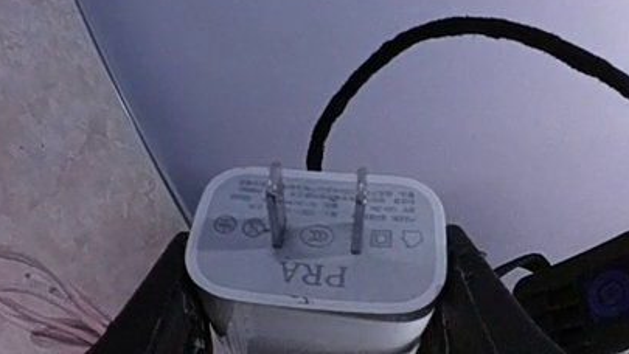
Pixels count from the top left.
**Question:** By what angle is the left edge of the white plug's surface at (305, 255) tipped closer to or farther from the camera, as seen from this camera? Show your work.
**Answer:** Normal (right, down, forward): (0.05, -0.48, -0.88)
Result: 2 degrees closer to the camera

